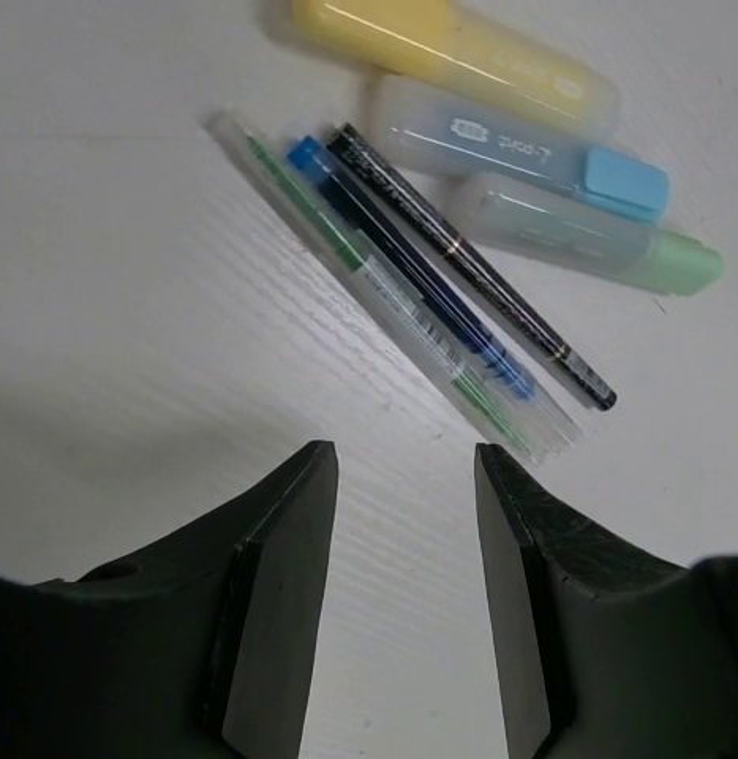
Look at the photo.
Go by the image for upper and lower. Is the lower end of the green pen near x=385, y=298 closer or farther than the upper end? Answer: Farther
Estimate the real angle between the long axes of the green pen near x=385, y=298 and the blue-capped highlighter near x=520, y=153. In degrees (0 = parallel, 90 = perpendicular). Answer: 37 degrees
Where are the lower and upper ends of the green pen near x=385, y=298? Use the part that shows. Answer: x=537, y=463 and x=217, y=116
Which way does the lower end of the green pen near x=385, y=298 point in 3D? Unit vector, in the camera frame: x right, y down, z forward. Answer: [0.66, 0.65, 0.38]
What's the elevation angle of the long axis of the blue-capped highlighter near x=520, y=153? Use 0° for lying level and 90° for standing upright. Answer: 5 degrees
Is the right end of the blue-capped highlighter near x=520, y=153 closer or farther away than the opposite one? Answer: Farther away
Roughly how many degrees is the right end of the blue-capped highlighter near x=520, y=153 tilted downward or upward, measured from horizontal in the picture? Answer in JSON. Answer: {"direction": "down", "degrees": 16}
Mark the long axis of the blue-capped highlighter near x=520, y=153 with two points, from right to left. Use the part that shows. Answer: x=670, y=196 and x=371, y=112
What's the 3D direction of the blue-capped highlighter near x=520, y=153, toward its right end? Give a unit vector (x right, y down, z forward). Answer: [0.94, 0.08, 0.34]
